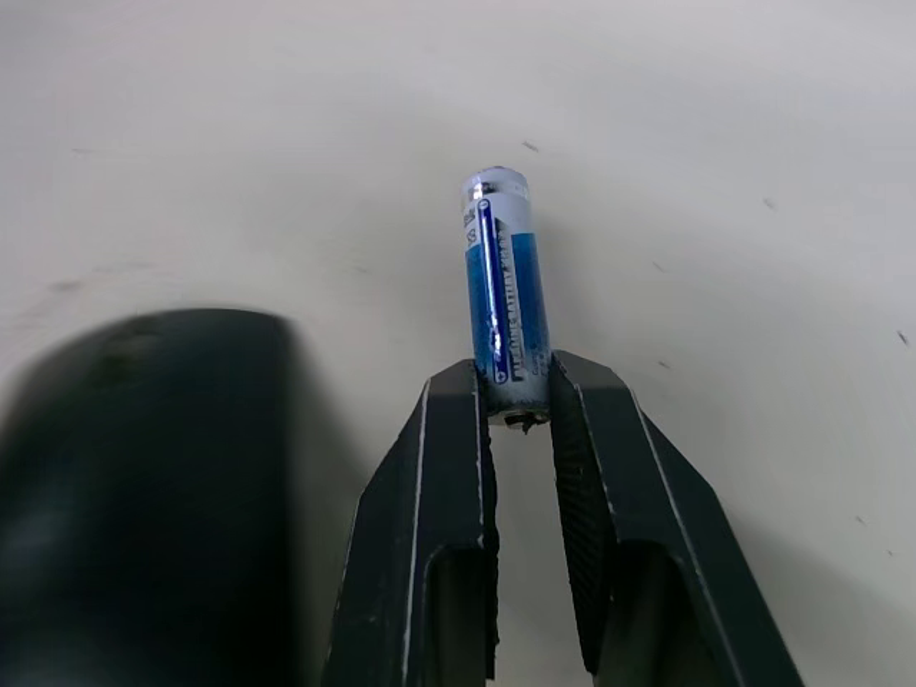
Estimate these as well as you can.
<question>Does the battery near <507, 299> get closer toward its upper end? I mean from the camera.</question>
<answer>No</answer>
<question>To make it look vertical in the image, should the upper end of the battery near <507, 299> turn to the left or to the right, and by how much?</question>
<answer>Turn it right by 7°</answer>
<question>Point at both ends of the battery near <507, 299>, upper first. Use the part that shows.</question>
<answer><492, 167> and <521, 429></answer>
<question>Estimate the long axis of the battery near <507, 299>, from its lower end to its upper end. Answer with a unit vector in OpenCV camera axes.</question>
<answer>[-0.06, -0.89, 0.45]</answer>
